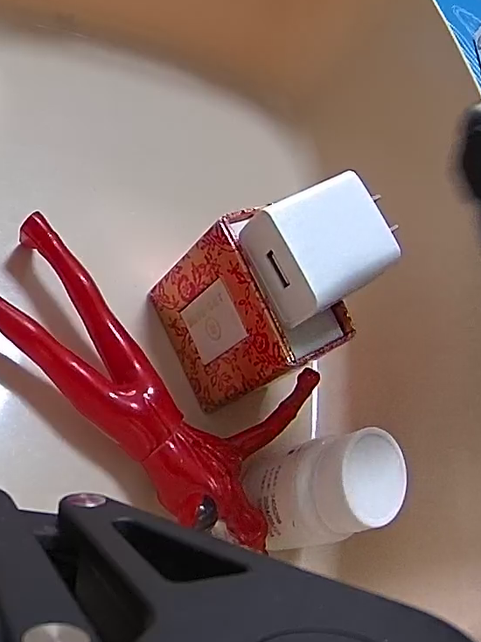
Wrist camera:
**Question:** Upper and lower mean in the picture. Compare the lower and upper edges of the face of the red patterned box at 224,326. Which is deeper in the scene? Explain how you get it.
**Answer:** Normal (right, down, forward): [-0.69, 0.31, -0.66]
Result: The lower edge.

